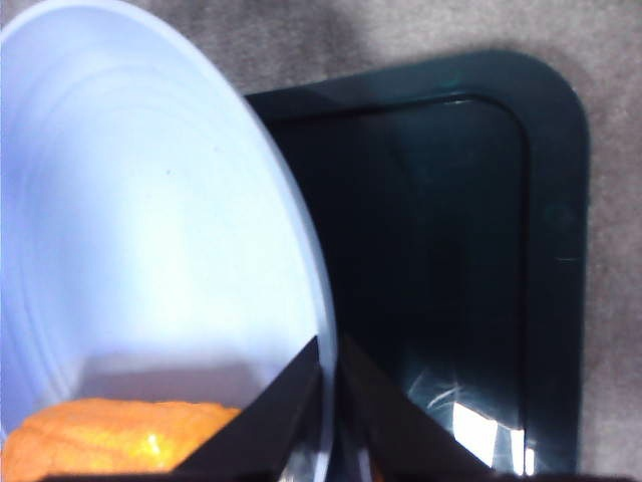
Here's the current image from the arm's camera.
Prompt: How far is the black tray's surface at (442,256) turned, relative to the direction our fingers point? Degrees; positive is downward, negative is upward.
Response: -17

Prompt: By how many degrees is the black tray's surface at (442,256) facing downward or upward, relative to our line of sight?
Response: 5° downward

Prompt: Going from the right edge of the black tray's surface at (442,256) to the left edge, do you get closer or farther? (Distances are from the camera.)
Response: farther

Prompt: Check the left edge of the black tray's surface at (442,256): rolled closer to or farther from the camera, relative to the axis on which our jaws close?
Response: farther from the camera

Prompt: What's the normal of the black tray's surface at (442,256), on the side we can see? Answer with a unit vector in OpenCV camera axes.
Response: x=-0.55, y=0.06, z=-0.84

